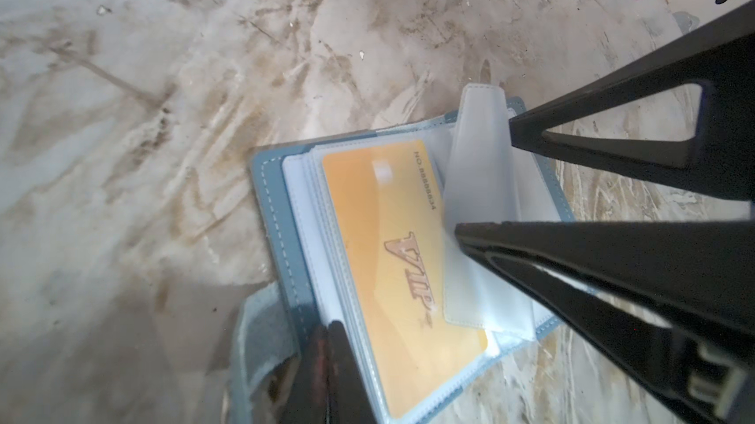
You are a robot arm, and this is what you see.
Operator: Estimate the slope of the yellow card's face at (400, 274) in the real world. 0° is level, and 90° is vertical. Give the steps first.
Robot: Normal (right, down, forward): (0.54, -0.15, -0.83)
Up: (0.56, -0.17, -0.81)
Result: 2 deg
